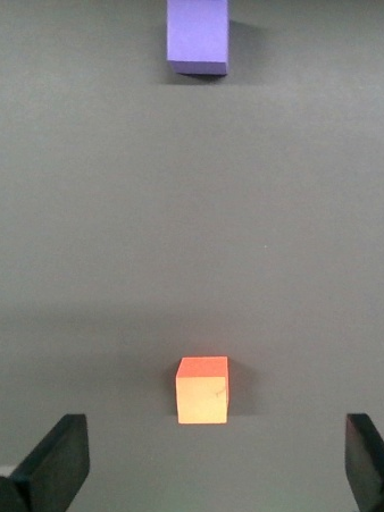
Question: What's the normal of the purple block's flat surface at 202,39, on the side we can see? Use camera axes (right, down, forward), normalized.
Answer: [-0.11, 0.18, -0.98]

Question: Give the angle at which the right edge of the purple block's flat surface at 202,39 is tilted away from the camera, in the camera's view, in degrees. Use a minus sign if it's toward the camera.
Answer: -5

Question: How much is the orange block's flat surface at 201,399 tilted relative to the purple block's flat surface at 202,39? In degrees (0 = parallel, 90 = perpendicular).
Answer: 2°

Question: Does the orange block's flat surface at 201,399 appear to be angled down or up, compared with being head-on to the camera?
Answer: down

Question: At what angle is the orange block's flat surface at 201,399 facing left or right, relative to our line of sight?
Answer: left by 4°

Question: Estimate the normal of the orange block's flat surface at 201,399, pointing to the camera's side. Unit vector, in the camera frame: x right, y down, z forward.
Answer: [-0.08, 0.16, -0.98]

